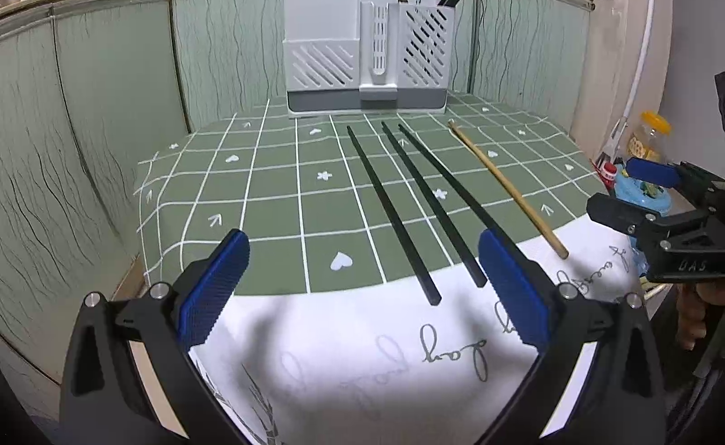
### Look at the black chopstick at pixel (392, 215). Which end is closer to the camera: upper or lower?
The lower end

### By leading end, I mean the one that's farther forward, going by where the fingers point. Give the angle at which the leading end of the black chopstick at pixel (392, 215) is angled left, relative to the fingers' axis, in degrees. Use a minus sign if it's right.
15

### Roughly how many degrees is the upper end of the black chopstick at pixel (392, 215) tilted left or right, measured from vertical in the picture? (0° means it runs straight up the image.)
Left by 27 degrees

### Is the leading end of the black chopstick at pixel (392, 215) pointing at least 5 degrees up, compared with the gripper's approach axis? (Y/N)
Y

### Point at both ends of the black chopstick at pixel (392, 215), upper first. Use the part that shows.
(347, 126) and (437, 304)

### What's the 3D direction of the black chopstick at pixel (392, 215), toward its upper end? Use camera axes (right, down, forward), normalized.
[-0.26, -0.69, 0.68]

